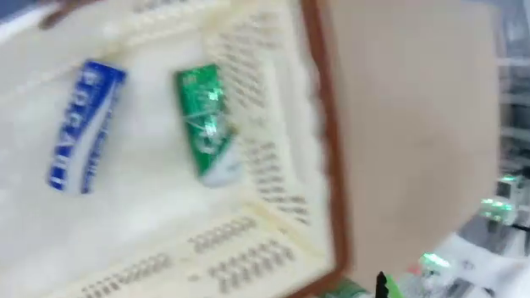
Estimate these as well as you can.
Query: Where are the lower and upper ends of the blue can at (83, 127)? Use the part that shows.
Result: (67, 193) and (106, 64)
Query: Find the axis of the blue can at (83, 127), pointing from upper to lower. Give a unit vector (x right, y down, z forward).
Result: [-0.34, 0.94, -0.05]
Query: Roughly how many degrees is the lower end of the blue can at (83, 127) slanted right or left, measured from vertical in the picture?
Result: 17° left
